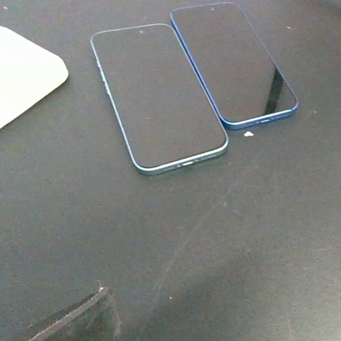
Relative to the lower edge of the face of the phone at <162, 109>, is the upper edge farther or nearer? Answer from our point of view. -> farther
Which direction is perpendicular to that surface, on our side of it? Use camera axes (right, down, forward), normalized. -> x=-0.04, y=-0.54, z=-0.84
